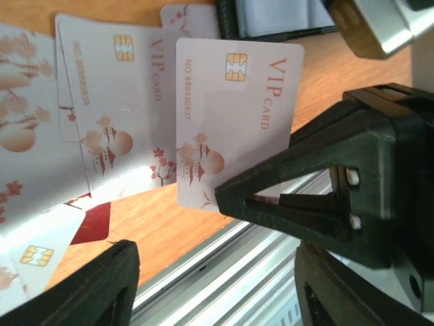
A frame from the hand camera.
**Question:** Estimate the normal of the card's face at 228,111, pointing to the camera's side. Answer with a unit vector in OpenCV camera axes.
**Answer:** x=-0.24, y=0.39, z=-0.89

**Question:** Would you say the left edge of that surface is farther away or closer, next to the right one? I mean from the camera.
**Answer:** Farther away.

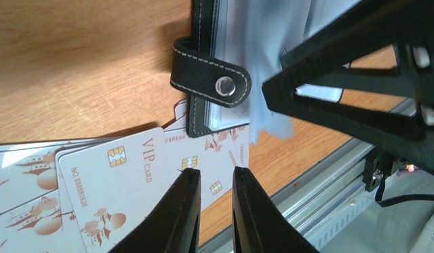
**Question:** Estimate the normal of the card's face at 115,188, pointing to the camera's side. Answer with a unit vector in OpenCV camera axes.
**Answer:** x=0.52, y=0.47, z=-0.72

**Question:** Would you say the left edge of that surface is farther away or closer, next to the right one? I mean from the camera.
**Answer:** Closer.

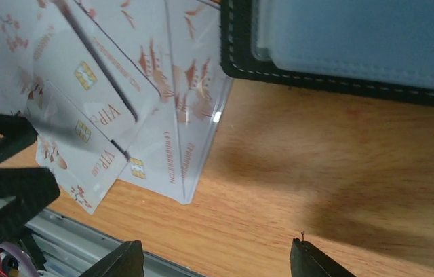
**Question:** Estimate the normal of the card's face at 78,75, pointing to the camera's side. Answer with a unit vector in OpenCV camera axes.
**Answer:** x=-0.45, y=0.41, z=-0.79

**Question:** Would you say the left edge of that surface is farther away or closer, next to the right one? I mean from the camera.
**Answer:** Farther away.

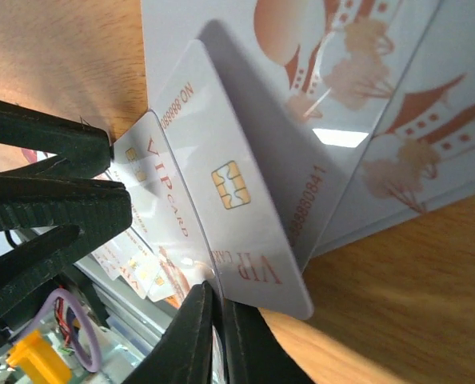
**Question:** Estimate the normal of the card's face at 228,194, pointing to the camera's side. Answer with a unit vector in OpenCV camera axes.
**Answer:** x=-0.75, y=0.34, z=-0.57

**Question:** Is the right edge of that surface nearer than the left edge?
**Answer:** Yes.

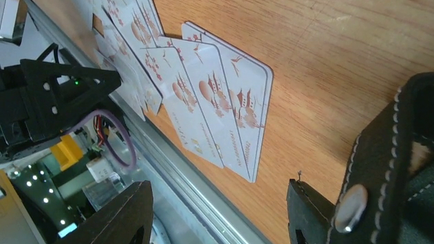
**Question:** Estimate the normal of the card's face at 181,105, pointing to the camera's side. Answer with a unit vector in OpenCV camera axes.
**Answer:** x=-0.73, y=0.52, z=-0.44

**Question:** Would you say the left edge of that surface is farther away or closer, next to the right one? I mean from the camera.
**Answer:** Farther away.

